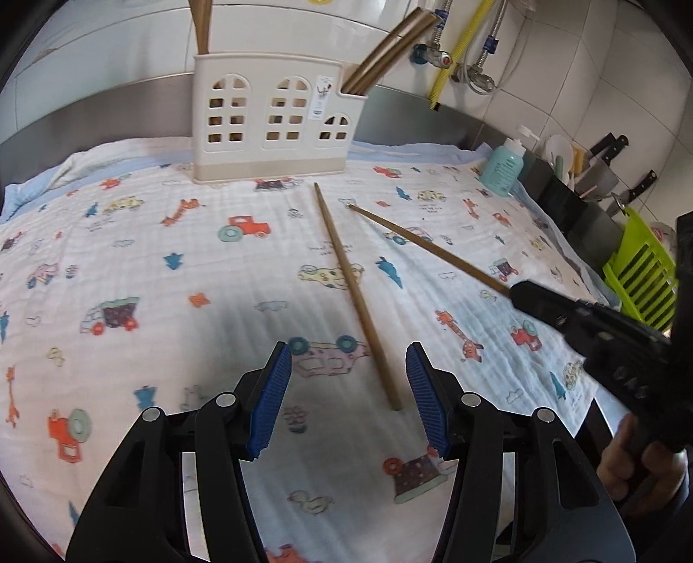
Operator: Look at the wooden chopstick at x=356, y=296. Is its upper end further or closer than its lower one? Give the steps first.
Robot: Ends: upper x=314, y=182; lower x=398, y=410
Axis, lower to upper (right, down, forward): [-0.28, -0.77, 0.57]
Result: Further.
